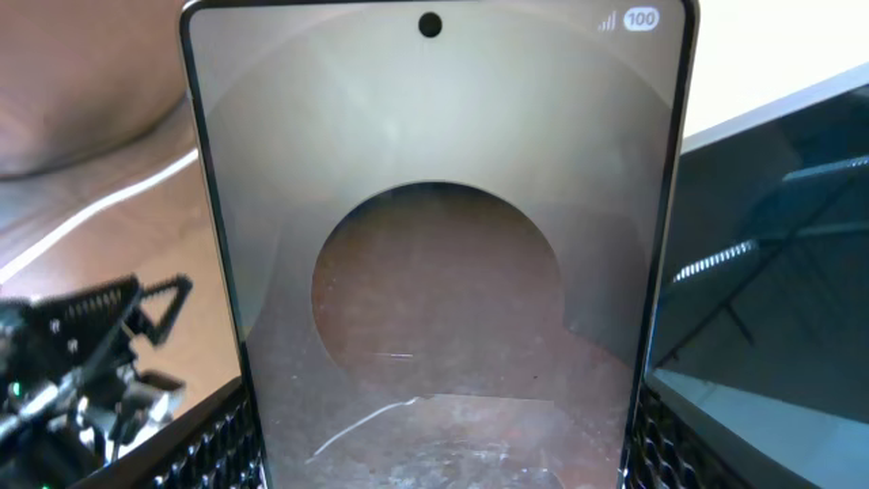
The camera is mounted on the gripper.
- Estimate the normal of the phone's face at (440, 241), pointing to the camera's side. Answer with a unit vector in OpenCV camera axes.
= (-0.04, 0.31, -0.95)
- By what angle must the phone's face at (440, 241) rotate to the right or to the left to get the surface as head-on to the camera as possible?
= Turn it right by 1 degree
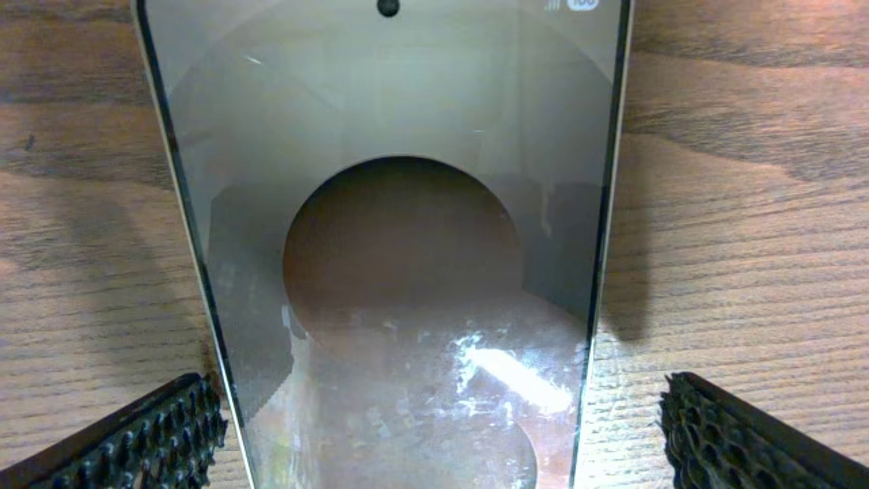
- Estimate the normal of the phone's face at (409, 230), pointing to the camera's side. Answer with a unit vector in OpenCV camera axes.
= (0.06, 0.37, -0.93)
